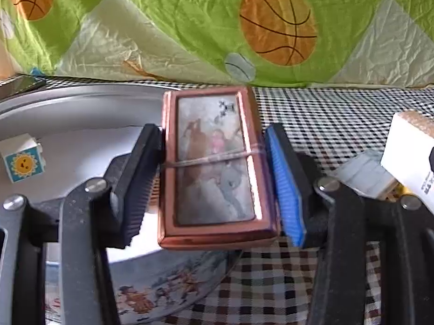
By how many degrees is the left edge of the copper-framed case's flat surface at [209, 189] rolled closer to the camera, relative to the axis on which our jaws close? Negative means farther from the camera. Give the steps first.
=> Normal (right, down, forward): x=0.01, y=-0.43, z=-0.90
Line between the fingertips: x=1.00, y=0.00, z=0.03
Result: -1
